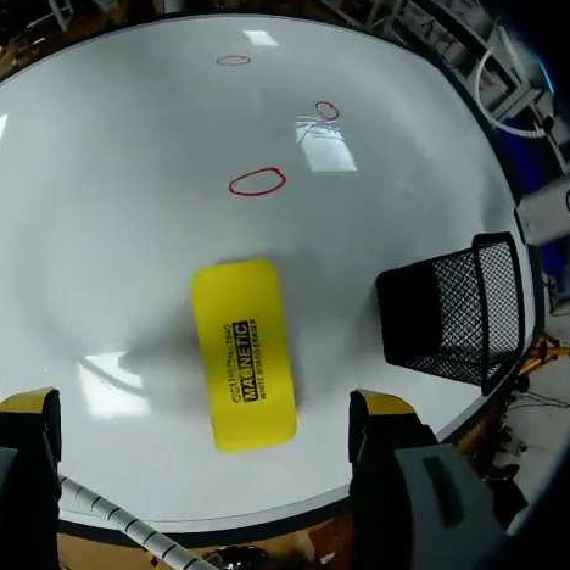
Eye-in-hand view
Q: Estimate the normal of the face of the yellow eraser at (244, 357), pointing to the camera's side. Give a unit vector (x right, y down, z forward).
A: [0.26, -0.15, -0.95]
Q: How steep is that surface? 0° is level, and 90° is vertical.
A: 2 deg
